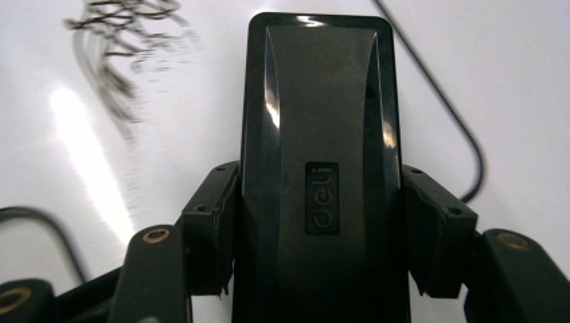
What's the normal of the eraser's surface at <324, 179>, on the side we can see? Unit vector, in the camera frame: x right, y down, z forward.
x=0.01, y=-0.20, z=-0.98
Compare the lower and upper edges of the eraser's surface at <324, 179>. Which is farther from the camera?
upper
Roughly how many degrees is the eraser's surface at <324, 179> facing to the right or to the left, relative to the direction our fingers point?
0°
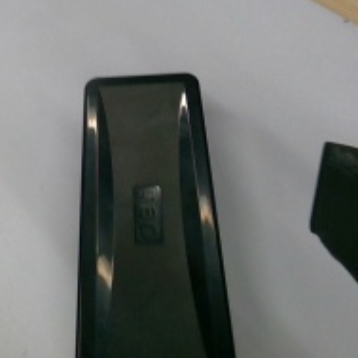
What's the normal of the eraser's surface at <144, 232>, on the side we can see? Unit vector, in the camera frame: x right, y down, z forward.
x=0.06, y=-0.38, z=-0.92
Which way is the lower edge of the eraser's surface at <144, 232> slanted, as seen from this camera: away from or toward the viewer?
toward
